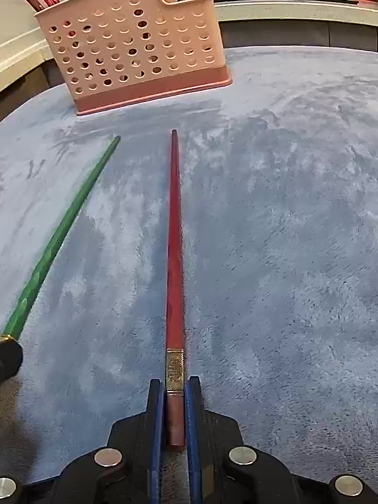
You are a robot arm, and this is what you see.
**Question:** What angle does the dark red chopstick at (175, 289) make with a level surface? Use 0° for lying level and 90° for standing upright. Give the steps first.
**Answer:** Ends: upper (174, 130); lower (176, 448)
Axis, lower to upper (right, down, forward): (-0.03, -0.70, 0.71)
Up: (-0.20, -0.69, -0.70)
Result: 1 degree

